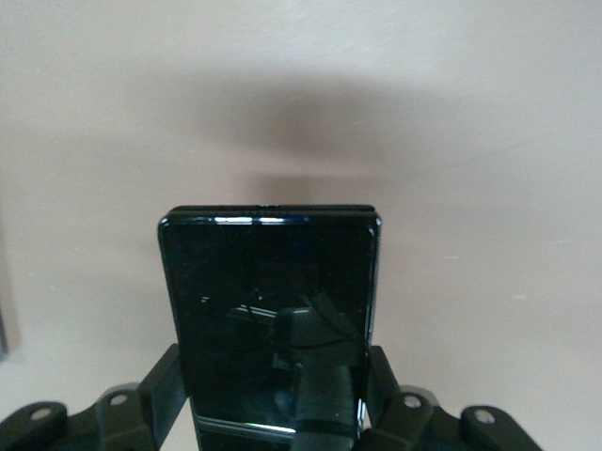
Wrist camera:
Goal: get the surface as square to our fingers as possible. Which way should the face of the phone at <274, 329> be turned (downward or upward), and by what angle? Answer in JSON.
{"turn": "up", "degrees": 15}
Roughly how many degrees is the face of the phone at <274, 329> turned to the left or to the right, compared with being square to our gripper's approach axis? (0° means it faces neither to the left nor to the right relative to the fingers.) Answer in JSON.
{"direction": "left", "degrees": 4}
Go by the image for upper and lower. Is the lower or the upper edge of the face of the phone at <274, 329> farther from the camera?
lower
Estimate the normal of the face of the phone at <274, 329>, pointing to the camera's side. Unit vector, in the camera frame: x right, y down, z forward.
[-0.06, 0.36, -0.93]
